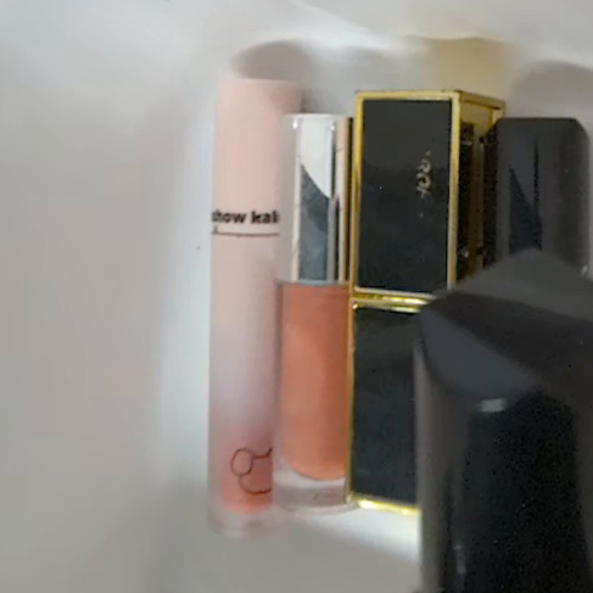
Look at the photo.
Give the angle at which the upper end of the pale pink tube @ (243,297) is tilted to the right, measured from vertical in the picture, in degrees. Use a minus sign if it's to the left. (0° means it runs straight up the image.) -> 1
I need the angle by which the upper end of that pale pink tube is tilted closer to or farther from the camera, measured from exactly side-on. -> closer to the camera by 10°
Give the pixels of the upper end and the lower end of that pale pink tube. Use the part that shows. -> (248,78) and (238,529)
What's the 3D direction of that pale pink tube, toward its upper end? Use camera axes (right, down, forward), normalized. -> [0.01, -0.99, -0.16]
